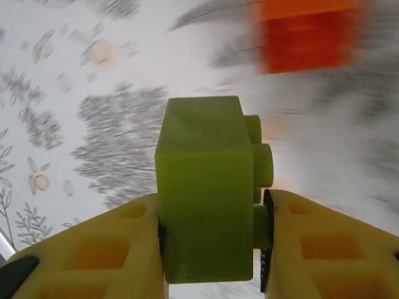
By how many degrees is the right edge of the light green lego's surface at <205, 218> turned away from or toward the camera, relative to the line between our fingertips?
Away by 1°
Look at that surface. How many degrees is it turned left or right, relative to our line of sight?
Right by 1°
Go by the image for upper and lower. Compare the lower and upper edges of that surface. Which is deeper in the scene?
Lower
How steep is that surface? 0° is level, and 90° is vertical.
10°
